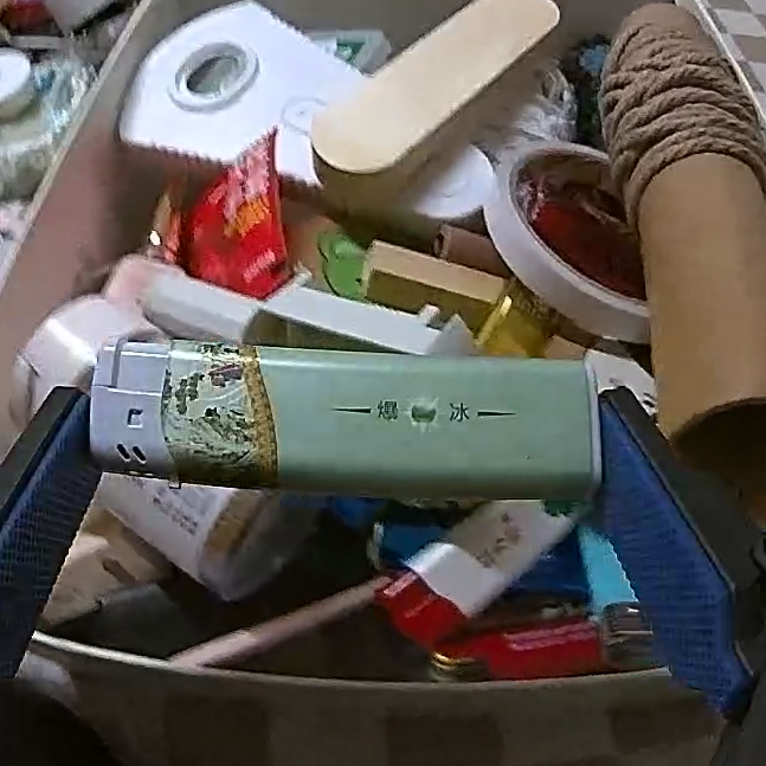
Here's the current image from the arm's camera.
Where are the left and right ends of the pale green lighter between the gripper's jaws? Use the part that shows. (82, 404) and (604, 425)
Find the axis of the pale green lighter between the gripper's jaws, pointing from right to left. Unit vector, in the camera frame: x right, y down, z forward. [-1.00, -0.03, -0.01]
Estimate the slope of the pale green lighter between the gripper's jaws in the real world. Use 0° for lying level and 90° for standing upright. 1 degree
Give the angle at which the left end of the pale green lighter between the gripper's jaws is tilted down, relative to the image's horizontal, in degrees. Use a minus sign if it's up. -2
